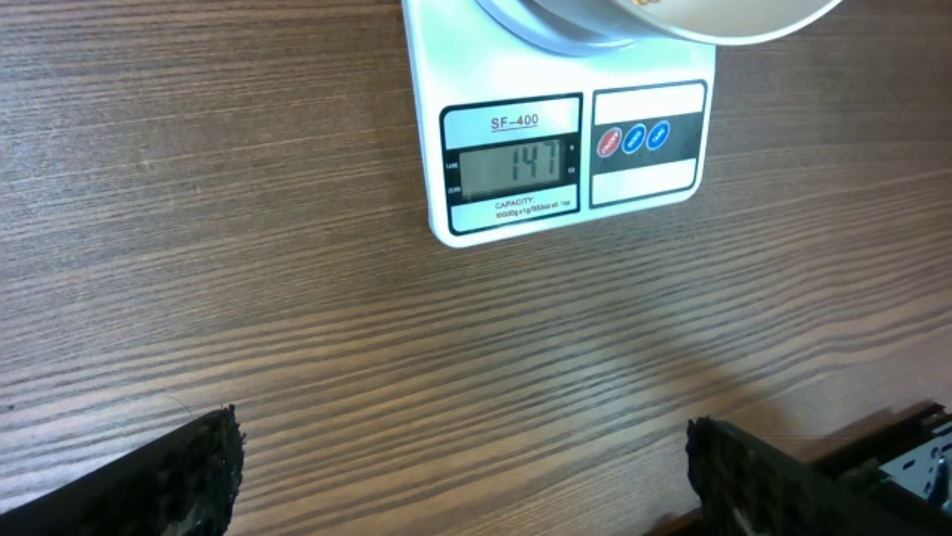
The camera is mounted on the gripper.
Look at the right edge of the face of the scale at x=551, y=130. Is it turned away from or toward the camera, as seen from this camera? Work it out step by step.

Normal (right, down, forward): (0.37, 0.35, -0.86)
Result: Away from the camera

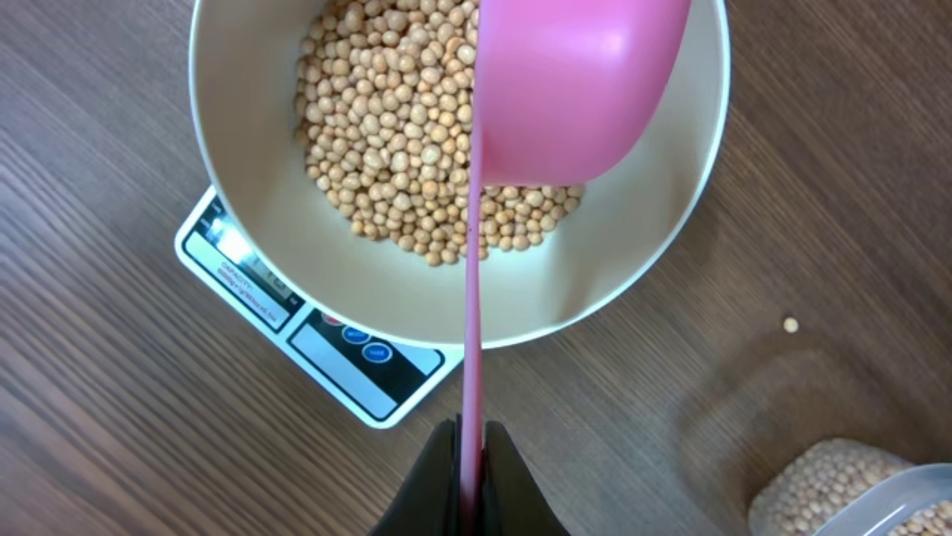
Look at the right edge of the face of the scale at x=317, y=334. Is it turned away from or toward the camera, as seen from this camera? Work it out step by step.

Normal (right, down, forward): (-0.10, 0.25, -0.96)
Result: Toward the camera

